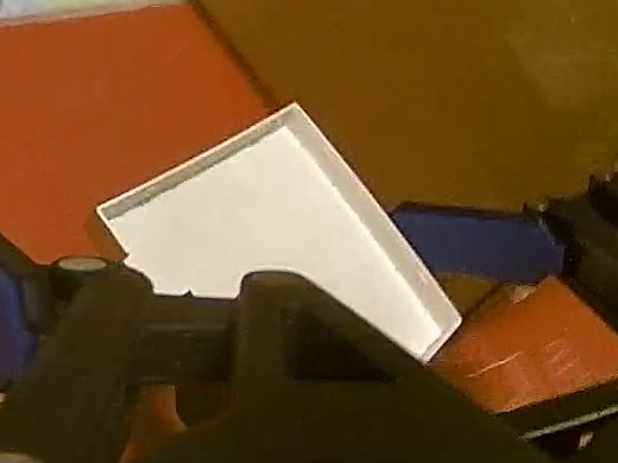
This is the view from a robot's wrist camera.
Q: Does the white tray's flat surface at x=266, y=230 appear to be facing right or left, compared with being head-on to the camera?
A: right
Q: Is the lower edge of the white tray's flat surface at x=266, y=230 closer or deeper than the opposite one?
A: closer
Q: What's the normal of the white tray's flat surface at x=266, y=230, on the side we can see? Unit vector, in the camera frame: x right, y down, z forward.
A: (0.55, -0.49, -0.67)
